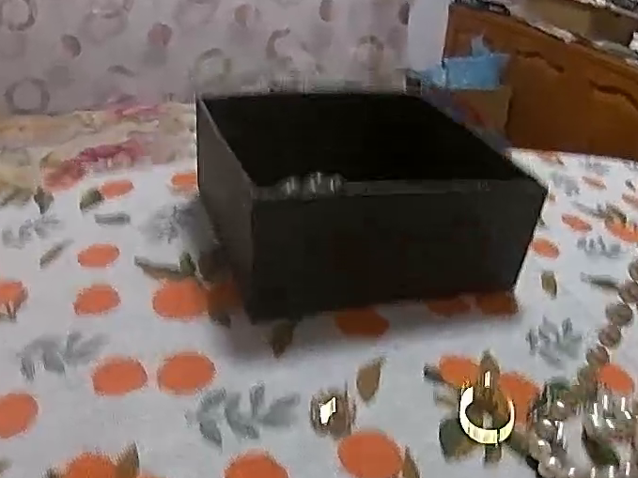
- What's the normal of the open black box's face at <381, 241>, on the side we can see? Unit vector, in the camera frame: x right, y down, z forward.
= x=0.32, y=0.52, z=-0.79
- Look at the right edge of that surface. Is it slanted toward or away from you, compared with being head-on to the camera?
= Away from me
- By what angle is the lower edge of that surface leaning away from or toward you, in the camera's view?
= 35 deg away from me
